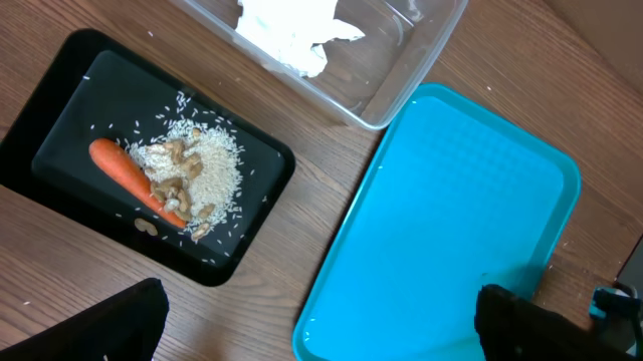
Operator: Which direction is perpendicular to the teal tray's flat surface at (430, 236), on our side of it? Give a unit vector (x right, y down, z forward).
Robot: [0.15, 0.07, -0.99]
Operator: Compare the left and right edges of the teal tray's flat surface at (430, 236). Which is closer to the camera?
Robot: left
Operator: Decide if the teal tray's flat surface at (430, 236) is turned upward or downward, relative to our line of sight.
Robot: down
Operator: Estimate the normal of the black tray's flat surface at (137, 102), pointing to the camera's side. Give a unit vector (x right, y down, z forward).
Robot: [0.15, 0.09, -0.98]
